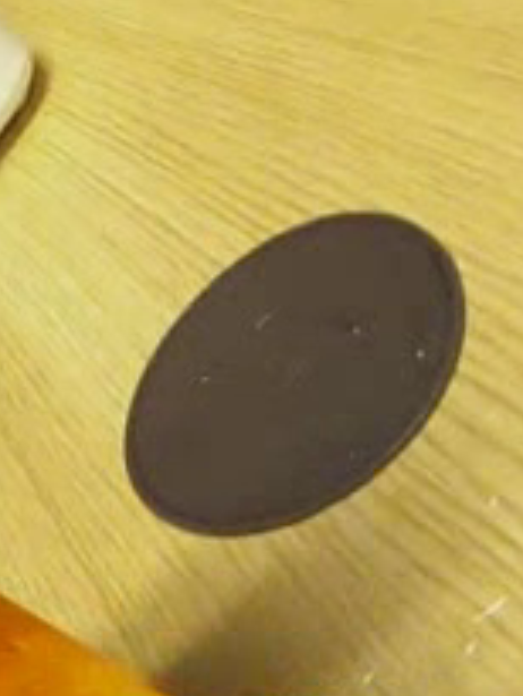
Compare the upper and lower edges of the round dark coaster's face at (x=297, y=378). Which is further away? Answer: upper
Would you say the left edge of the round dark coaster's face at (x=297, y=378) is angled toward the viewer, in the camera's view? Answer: no
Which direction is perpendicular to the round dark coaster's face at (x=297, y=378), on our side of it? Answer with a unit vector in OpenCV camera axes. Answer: (-0.51, -0.49, -0.71)
